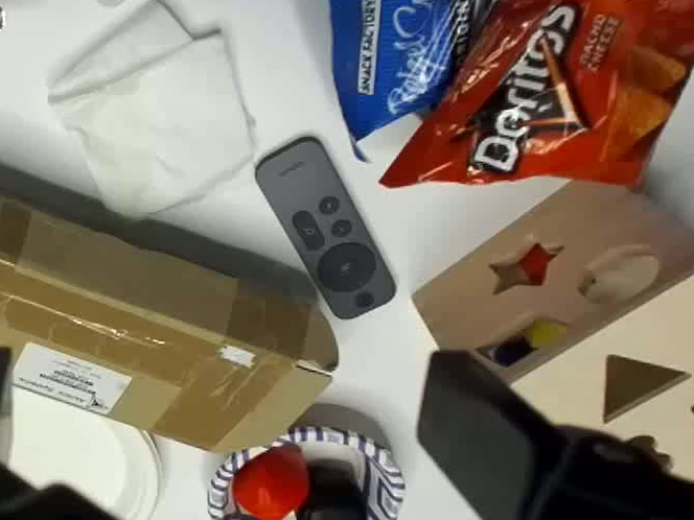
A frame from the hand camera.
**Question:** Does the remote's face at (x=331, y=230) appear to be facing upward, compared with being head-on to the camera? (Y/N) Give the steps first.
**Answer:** Normal (right, down, forward): x=0.20, y=0.49, z=-0.85
Result: N

